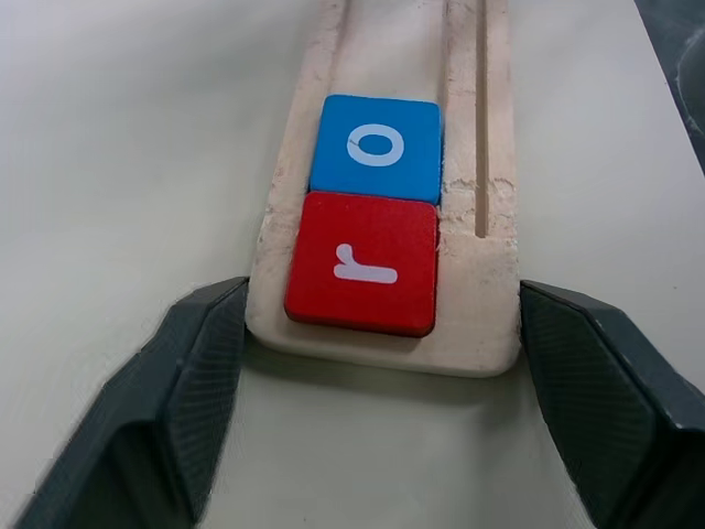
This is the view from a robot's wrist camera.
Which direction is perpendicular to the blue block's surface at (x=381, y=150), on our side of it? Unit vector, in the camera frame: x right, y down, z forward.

x=-0.04, y=-0.45, z=-0.89

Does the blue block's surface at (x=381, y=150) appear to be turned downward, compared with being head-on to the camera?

Nope

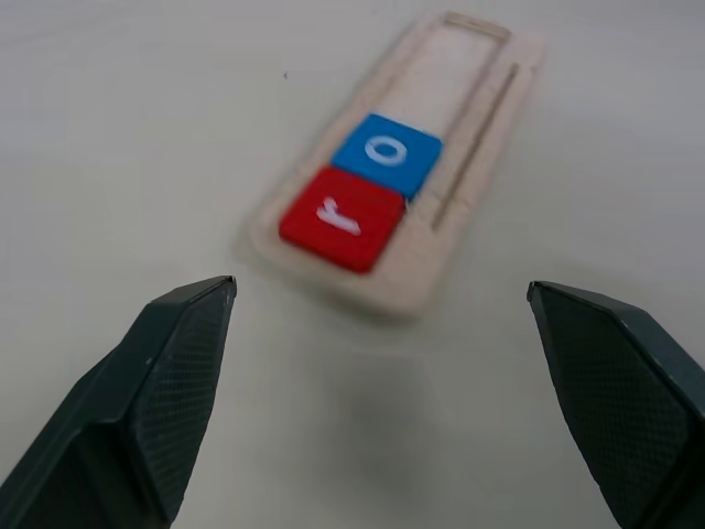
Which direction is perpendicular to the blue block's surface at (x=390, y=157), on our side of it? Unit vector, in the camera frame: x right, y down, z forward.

x=0.04, y=-0.55, z=-0.83

